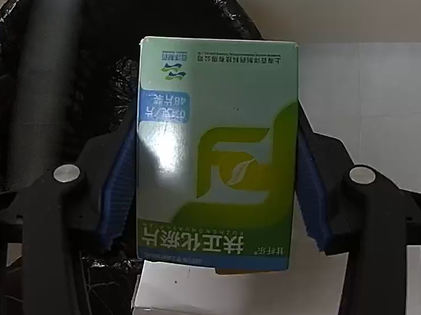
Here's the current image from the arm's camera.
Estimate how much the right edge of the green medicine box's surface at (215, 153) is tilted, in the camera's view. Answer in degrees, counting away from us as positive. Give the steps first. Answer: Normal (right, down, forward): (-0.08, 0.16, -0.98)
Result: -4
